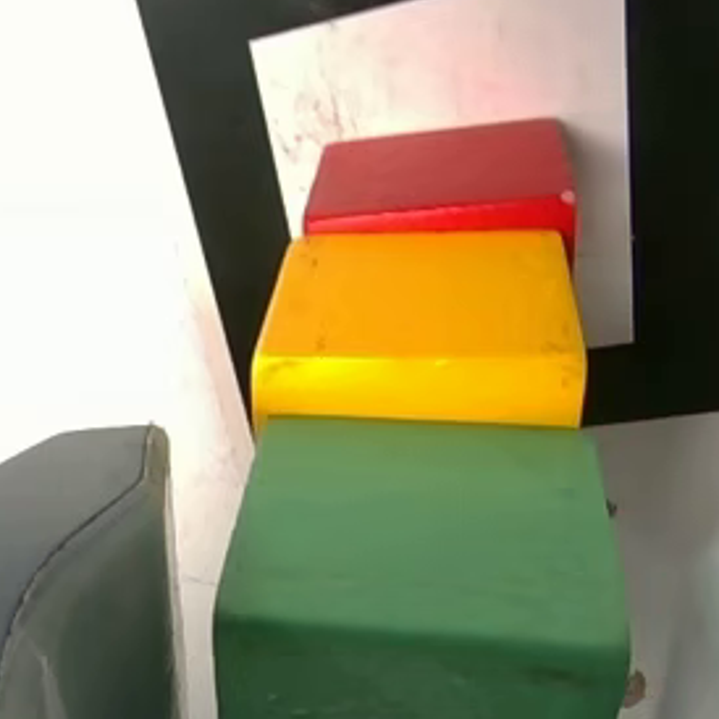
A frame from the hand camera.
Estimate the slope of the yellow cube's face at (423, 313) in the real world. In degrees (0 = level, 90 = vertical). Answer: 89 degrees.
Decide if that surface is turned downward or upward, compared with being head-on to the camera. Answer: Up.
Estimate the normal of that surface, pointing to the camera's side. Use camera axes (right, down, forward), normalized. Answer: x=-0.02, y=-0.87, z=-0.48
